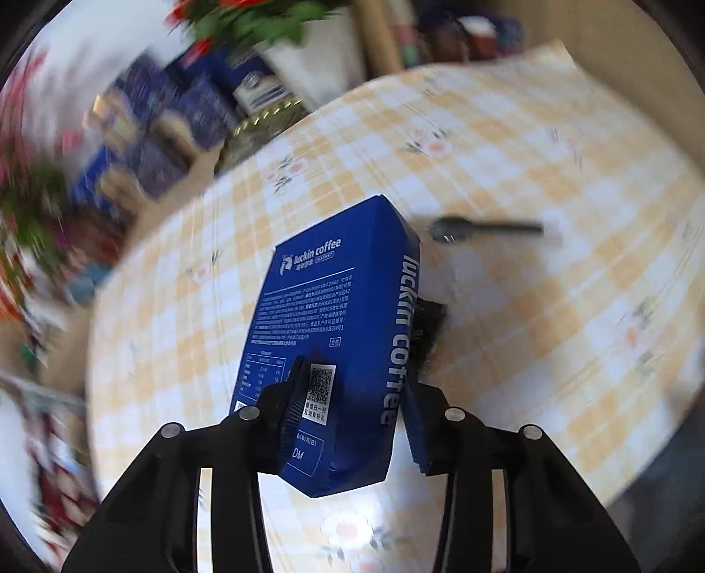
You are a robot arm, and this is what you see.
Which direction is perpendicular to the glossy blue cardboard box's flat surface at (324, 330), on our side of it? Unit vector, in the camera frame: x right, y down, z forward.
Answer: (-0.63, -0.40, -0.67)
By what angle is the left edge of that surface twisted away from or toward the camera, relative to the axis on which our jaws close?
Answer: 40 degrees away.
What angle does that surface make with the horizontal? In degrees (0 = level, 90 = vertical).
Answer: 22 degrees.
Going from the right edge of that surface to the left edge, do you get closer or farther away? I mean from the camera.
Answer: Farther away.
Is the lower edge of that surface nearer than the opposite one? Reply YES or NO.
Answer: YES
